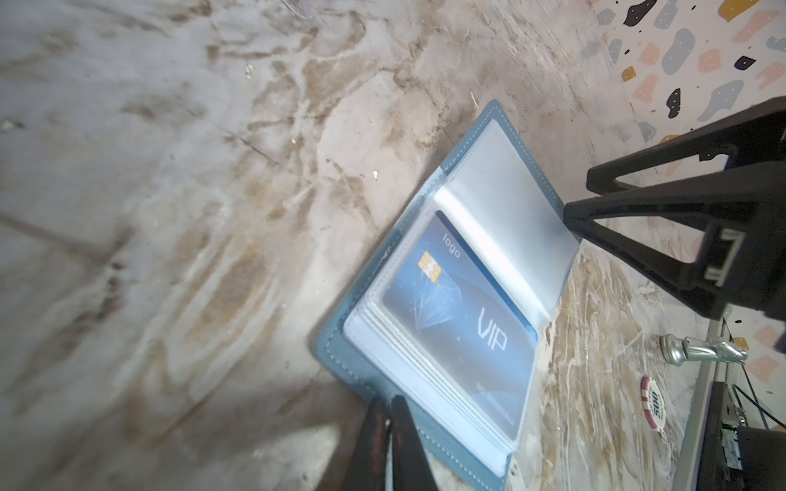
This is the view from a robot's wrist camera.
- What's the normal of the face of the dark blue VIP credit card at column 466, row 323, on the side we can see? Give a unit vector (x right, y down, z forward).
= [0.56, -0.28, -0.78]
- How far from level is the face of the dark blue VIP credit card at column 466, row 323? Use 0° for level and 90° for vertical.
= 0 deg
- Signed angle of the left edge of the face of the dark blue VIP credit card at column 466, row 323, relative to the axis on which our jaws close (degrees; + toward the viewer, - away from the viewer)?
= 32
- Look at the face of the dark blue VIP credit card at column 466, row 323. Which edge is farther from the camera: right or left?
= right
